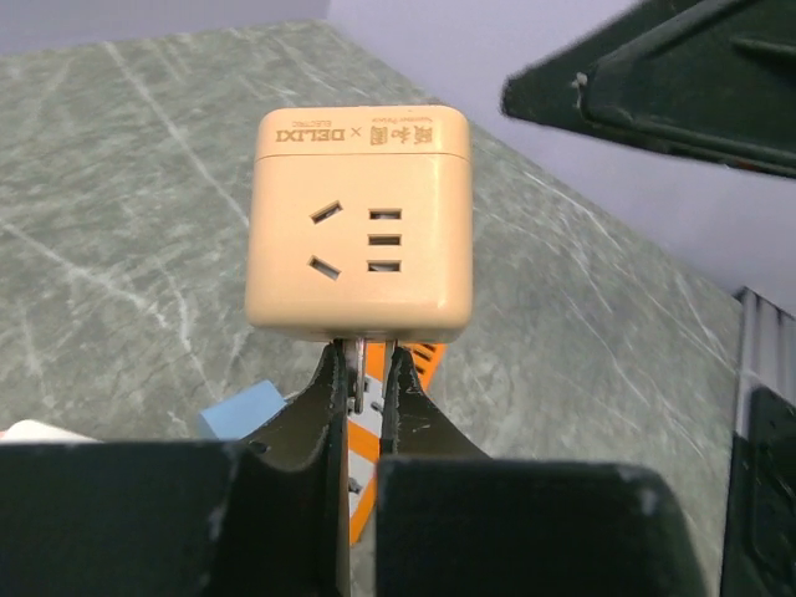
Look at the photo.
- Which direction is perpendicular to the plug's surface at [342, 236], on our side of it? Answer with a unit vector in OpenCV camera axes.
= [-0.06, -0.17, -0.98]
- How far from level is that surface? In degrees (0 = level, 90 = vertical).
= 40 deg
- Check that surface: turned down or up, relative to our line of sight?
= Up
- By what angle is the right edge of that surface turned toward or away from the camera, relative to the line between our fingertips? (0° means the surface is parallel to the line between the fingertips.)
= Toward the camera by 3 deg
